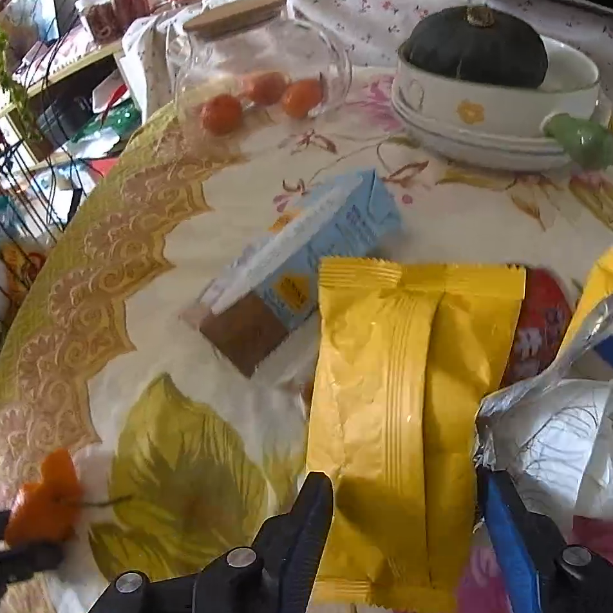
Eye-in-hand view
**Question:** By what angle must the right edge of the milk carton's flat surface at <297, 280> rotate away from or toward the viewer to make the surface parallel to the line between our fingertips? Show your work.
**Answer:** Normal (right, down, forward): x=0.50, y=0.07, z=-0.87
Line between the fingertips: x=0.97, y=-0.02, z=-0.25
Result: turn it 44° toward the viewer

